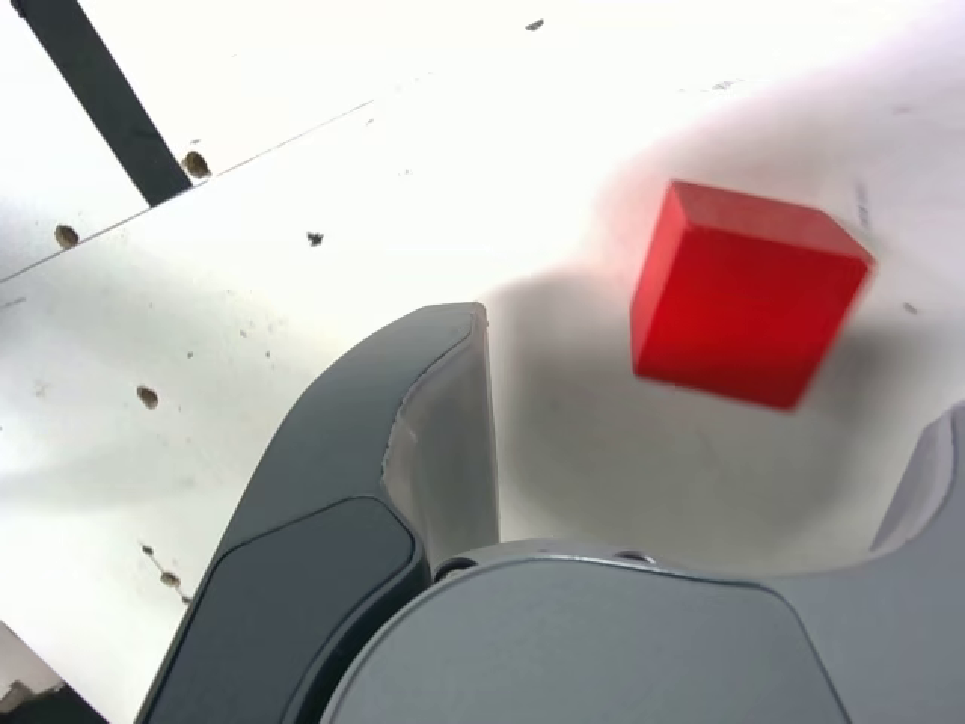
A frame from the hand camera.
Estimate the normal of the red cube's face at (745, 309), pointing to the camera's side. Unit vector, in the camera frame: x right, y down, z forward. [-0.18, 0.50, -0.85]
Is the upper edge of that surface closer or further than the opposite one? closer
